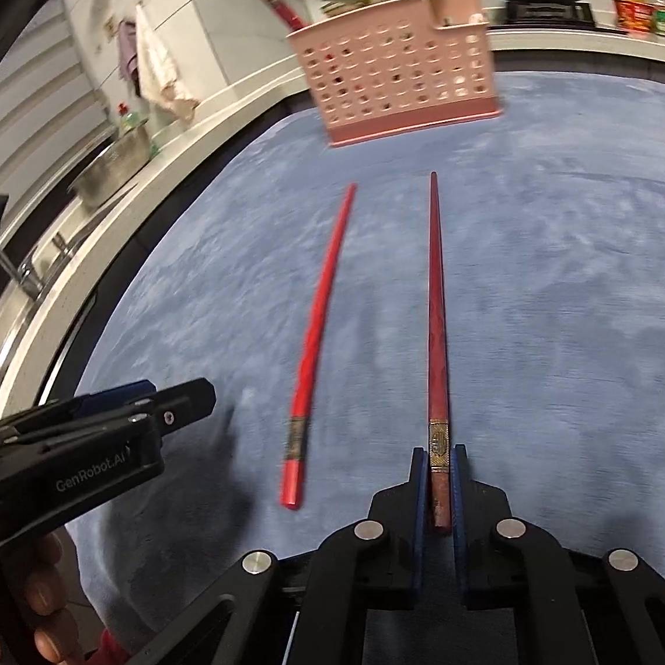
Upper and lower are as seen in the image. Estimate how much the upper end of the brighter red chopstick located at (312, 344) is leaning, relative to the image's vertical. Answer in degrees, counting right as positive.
11
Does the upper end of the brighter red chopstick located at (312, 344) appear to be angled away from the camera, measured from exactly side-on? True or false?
true
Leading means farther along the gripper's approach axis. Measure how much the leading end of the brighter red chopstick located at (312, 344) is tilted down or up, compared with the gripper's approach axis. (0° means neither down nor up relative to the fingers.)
up by 43 deg
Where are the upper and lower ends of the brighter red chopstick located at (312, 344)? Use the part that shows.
(353, 183) and (290, 509)
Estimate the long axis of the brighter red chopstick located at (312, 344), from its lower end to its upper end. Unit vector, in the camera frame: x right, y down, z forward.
x=0.13, y=-0.79, z=0.60
